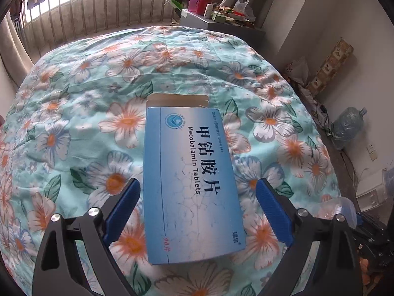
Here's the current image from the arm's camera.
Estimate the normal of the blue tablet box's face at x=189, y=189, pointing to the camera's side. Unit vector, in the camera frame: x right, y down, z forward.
(0.16, -0.45, -0.88)
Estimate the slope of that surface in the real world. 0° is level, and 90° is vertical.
3°.
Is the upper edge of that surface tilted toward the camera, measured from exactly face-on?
No.
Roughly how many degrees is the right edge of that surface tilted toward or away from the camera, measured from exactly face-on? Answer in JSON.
{"direction": "away", "degrees": 7}
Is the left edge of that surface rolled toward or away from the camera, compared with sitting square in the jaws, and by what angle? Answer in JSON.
{"direction": "toward", "degrees": 8}
